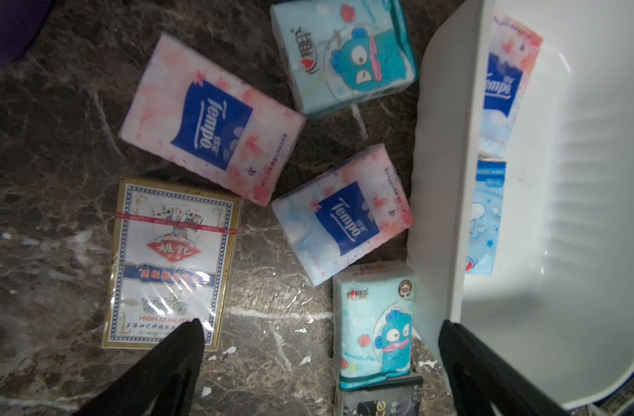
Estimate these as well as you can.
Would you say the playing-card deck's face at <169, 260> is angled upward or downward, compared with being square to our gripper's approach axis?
Up

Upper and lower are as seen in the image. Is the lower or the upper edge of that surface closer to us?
Upper

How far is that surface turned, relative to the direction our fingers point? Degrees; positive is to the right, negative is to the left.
13

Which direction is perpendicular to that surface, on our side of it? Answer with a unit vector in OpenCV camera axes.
[0.18, 0.16, -0.97]

